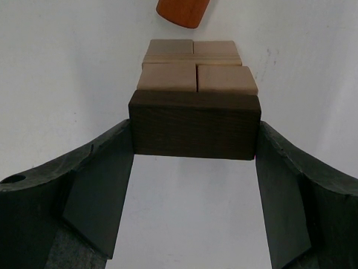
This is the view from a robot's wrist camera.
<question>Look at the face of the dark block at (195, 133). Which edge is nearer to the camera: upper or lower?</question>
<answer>the upper edge</answer>
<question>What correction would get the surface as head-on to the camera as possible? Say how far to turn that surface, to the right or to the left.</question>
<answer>turn it to the right by 4°</answer>
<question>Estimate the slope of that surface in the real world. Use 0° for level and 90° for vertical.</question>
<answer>6°</answer>
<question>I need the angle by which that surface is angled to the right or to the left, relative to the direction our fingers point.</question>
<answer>to the left by 1°</answer>
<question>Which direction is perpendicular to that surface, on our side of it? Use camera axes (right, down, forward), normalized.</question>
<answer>(-0.11, 0.54, -0.83)</answer>
